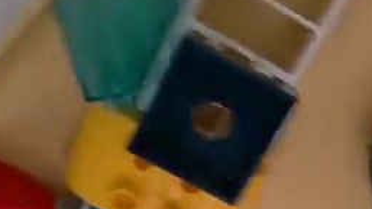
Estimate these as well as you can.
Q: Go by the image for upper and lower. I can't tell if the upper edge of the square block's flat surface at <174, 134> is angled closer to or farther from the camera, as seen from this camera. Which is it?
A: Closer
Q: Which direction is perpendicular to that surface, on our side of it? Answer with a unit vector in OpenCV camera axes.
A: (-0.12, 0.20, -0.97)
